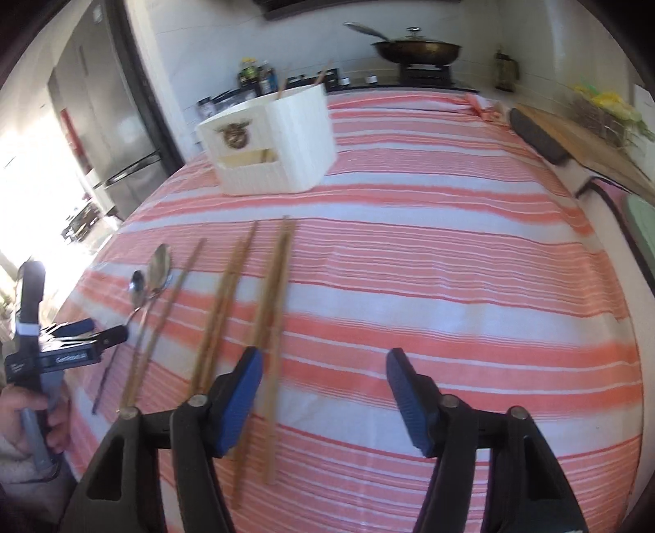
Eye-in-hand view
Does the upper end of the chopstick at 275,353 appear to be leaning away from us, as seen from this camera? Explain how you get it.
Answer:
Ends: upper 291,220; lower 267,483
Axis, lower to upper (right, down, forward): [-0.02, -0.72, 0.69]
Result: yep
